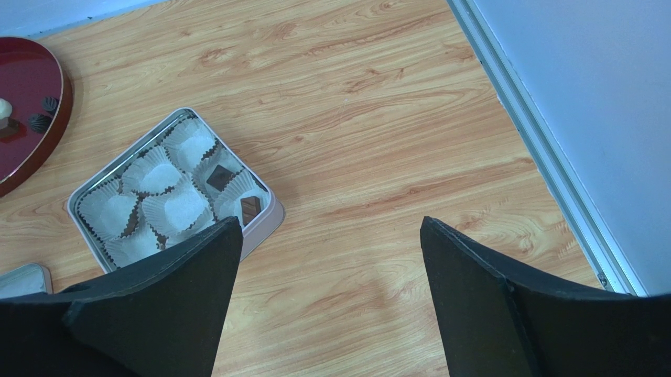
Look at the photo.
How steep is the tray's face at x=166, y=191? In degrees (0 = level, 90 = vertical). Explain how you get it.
Normal (right, down, forward): x=-0.09, y=-0.36, z=-0.93
Up: x=-0.10, y=-0.36, z=-0.93
Result: 1 degree
